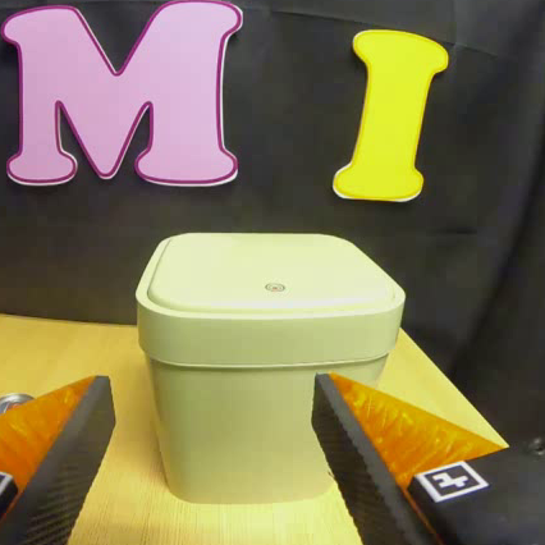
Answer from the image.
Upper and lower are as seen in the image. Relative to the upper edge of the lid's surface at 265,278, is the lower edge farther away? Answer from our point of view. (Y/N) N
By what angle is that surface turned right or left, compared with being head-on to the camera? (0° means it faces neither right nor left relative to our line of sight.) Right by 6°.
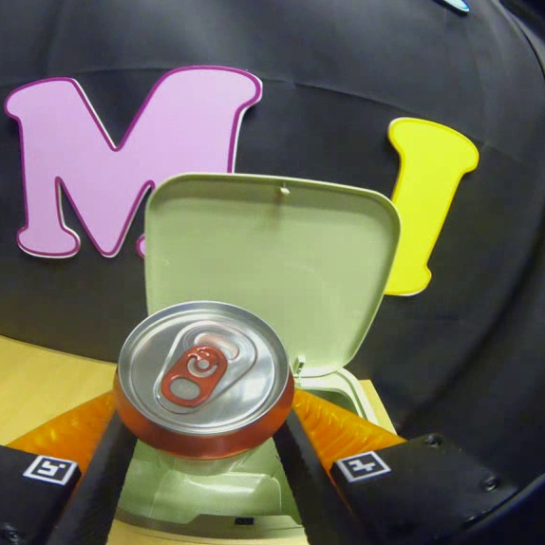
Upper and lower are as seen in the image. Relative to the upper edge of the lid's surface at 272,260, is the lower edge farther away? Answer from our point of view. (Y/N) Y
